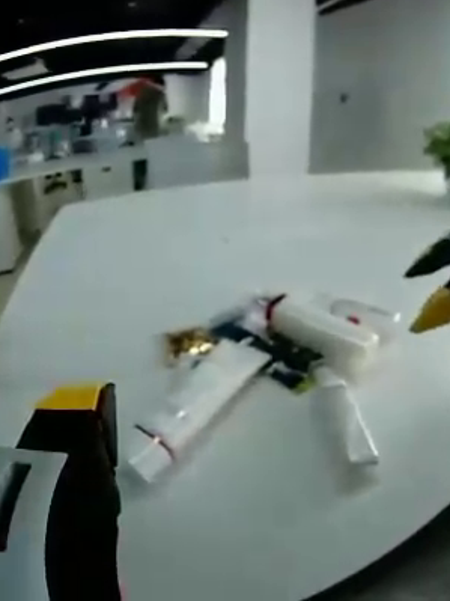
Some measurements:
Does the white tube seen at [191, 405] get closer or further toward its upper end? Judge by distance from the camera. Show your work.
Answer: Ends: upper [251, 340]; lower [131, 467]
Axis, lower to upper (right, down, forward): [0.52, -0.41, 0.75]
Result: further
